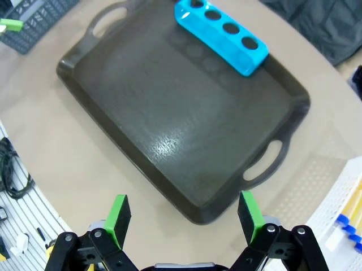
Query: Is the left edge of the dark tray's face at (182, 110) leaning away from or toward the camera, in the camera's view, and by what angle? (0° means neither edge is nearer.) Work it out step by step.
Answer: Normal (right, down, forward): [-0.03, -0.14, -0.99]
Result: Away from the camera by 1°
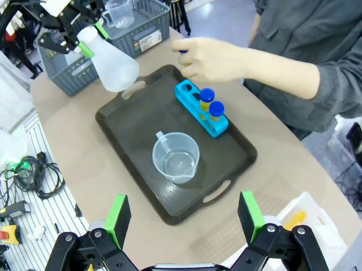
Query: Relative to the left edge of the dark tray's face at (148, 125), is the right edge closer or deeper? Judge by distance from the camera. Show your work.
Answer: Normal (right, down, forward): [-0.07, -0.37, -0.93]
Result: Closer
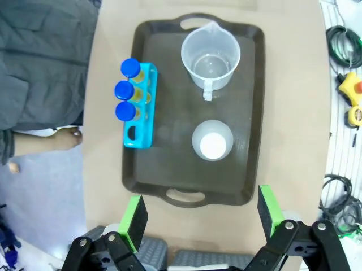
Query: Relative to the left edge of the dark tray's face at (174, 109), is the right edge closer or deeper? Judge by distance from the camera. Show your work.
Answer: Normal (right, down, forward): [-0.15, 0.05, -0.99]
Result: Closer
